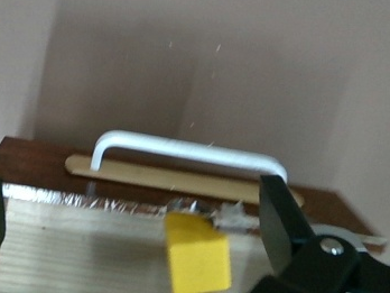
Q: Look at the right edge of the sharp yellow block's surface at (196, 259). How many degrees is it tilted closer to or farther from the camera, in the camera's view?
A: farther by 15°
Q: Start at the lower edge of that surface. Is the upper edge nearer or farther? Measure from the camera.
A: nearer
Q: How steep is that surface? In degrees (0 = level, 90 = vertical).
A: 2°
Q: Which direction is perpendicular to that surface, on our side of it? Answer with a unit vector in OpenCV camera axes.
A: x=0.20, y=0.46, z=-0.86
